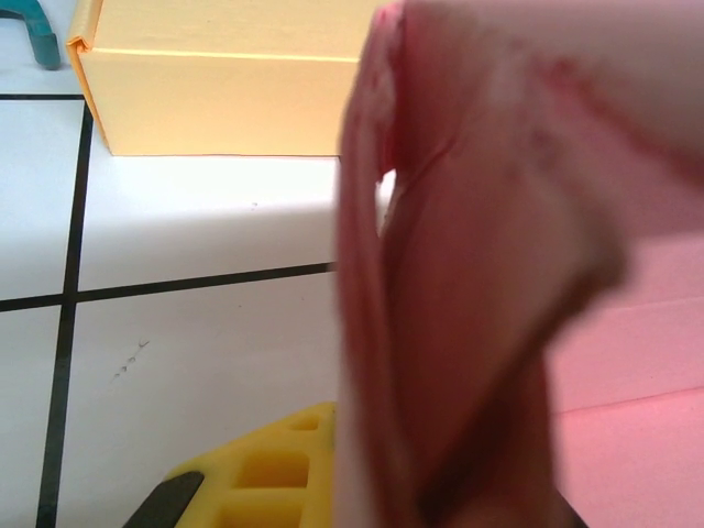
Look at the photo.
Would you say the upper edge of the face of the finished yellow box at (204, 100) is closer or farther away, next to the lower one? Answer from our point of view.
Closer
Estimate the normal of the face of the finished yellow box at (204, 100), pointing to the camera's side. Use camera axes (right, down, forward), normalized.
[0.21, 0.76, -0.61]
